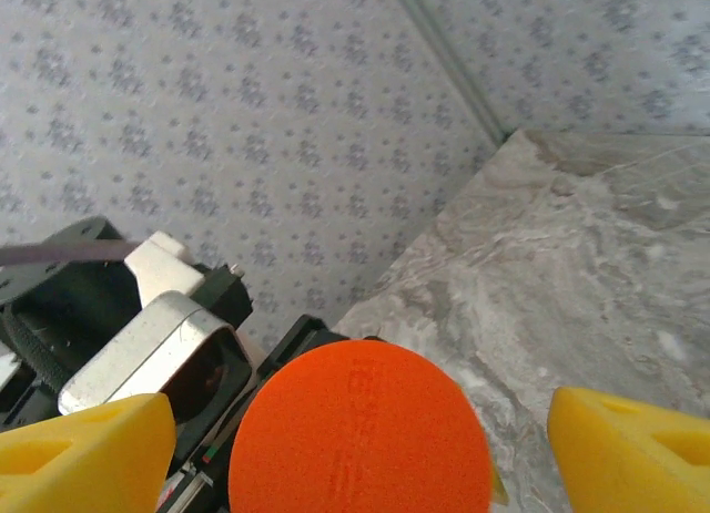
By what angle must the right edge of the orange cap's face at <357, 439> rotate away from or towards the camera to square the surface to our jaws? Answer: turn it 4° away from the camera
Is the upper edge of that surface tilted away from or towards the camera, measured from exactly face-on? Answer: away
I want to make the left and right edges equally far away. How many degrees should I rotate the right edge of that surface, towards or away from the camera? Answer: turn it 5° away from the camera
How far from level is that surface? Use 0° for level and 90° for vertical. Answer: 39°
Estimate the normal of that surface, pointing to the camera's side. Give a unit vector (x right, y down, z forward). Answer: [-0.09, -0.56, -0.83]
